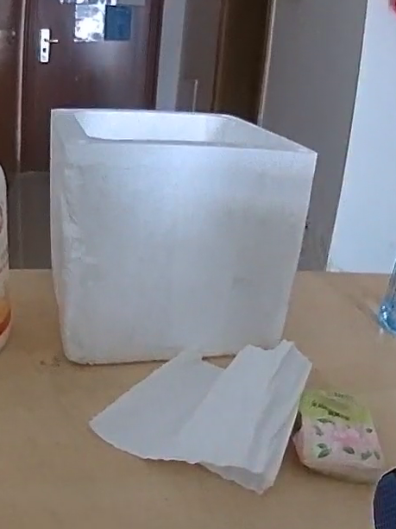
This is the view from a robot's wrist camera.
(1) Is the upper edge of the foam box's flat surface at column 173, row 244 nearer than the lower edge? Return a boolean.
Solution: true
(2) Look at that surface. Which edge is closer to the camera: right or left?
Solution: left
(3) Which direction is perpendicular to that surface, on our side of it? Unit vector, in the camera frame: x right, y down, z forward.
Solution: x=0.29, y=0.40, z=-0.87
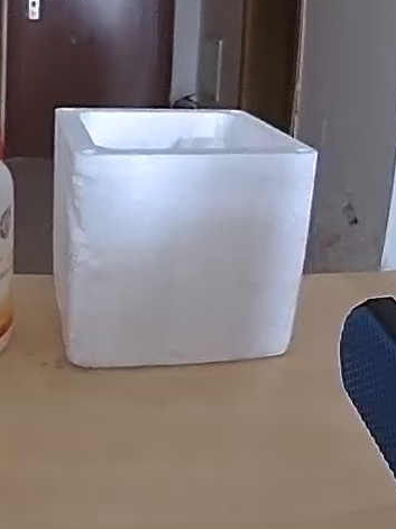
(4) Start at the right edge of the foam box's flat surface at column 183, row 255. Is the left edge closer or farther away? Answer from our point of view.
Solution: closer
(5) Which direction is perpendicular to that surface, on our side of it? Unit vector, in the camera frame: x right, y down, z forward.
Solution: x=0.25, y=0.39, z=-0.89
